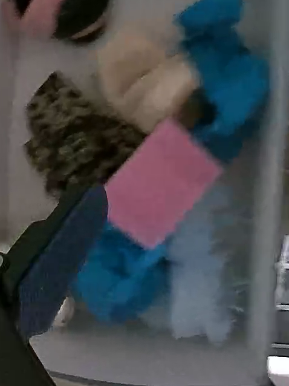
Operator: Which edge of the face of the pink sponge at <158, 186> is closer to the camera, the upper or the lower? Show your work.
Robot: Normal (right, down, forward): (0.02, 0.18, -0.98)
Result: upper
